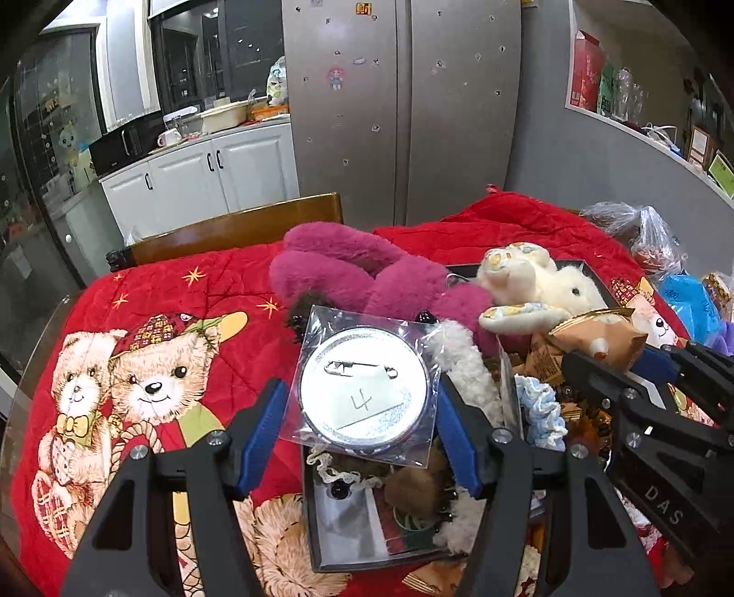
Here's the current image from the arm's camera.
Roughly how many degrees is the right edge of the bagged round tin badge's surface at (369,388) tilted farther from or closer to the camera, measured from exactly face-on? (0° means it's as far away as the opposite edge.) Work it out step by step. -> Normal (right, down, forward): (-0.06, -0.37, -0.93)
Result: 3 degrees closer
